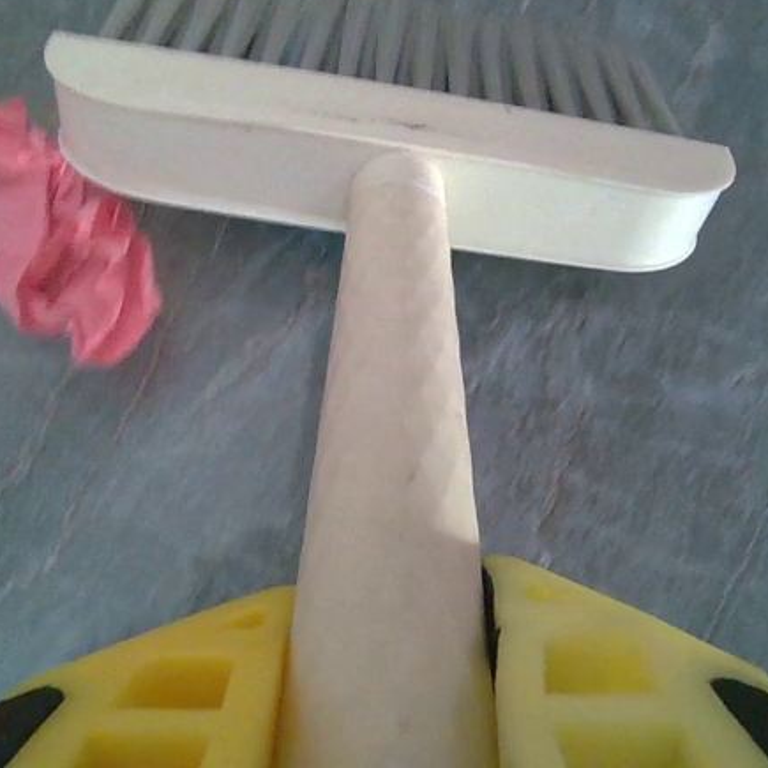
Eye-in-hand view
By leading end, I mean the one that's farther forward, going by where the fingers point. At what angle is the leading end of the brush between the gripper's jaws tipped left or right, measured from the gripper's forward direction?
0 deg
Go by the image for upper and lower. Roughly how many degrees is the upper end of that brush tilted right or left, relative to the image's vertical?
0 deg
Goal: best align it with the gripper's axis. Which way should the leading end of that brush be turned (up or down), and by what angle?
turn it 18 deg down
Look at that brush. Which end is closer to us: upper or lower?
lower
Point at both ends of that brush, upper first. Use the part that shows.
<392, 151> and <396, 767>
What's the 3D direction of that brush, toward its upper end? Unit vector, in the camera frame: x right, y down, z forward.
(0.01, -0.73, 0.69)
